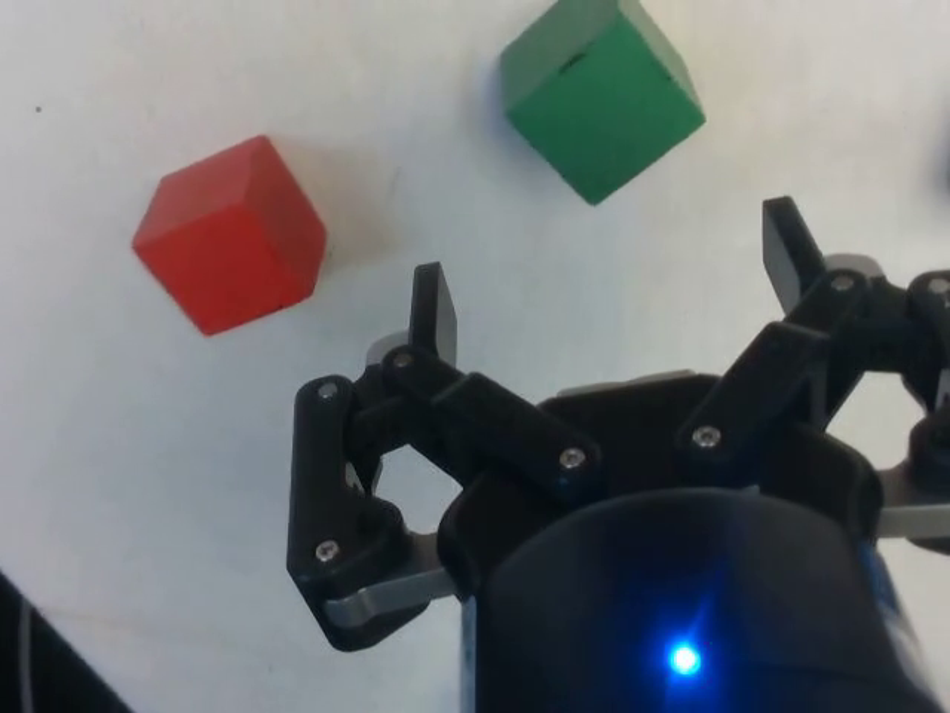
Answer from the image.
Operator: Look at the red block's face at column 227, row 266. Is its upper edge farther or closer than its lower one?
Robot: closer
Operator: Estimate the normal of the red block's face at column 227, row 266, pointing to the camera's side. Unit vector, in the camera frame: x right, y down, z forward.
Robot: [0.00, 0.65, -0.76]
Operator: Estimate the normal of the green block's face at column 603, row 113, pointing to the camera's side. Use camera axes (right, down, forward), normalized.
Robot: [-0.02, 0.66, -0.75]
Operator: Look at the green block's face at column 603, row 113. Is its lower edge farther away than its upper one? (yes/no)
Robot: yes
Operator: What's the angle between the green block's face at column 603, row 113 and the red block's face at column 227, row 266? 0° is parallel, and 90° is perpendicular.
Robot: 2 degrees
